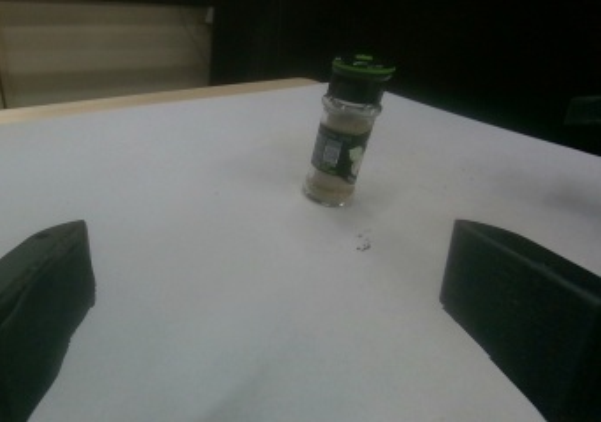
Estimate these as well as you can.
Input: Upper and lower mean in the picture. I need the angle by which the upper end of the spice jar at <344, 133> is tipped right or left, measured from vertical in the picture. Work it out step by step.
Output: Ends: upper <364, 54>; lower <326, 205>
Result: 14° right.
